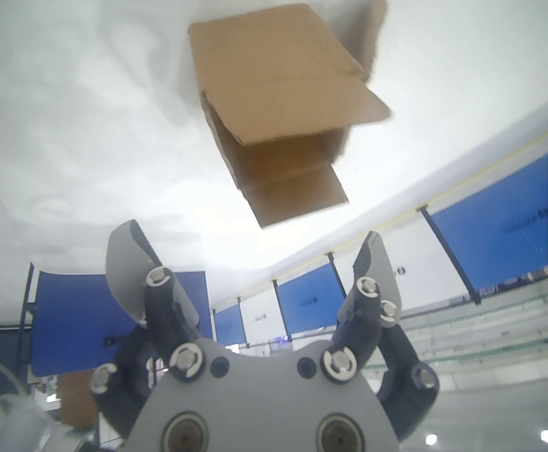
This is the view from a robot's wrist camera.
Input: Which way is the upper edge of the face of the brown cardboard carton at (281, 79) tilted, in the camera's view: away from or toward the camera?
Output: away
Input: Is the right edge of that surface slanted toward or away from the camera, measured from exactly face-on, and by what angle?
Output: 5° away
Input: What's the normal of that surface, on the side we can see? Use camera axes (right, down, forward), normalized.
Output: (0.03, -0.39, -0.92)
